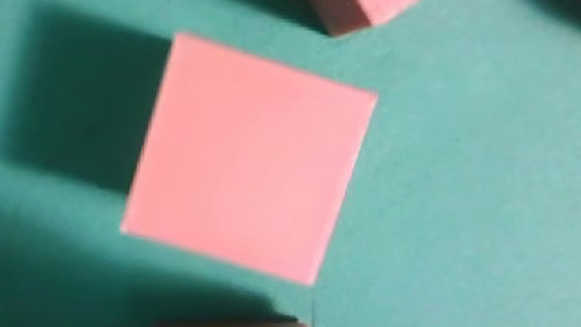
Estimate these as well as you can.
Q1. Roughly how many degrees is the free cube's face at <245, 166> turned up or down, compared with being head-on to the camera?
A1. Down by 7 degrees

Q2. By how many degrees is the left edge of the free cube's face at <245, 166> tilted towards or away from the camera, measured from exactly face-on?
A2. Towards by 5 degrees

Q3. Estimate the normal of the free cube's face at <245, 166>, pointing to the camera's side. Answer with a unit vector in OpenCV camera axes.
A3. [0.15, 0.11, -0.98]

